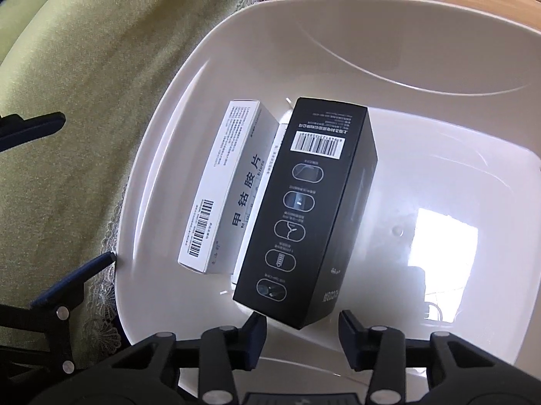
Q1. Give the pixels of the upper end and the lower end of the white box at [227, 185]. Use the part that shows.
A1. [256, 100] and [203, 272]

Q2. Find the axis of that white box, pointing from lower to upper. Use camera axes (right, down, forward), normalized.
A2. x=0.28, y=-0.95, z=0.11

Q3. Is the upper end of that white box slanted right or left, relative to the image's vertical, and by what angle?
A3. right by 17 degrees

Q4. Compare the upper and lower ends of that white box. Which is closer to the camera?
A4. lower

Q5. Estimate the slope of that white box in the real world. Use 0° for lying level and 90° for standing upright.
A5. 0 degrees

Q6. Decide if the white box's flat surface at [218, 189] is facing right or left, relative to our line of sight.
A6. left

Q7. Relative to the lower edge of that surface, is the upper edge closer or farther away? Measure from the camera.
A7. farther away

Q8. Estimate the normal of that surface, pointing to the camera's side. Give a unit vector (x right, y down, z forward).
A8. x=-0.37, y=-0.22, z=-0.90

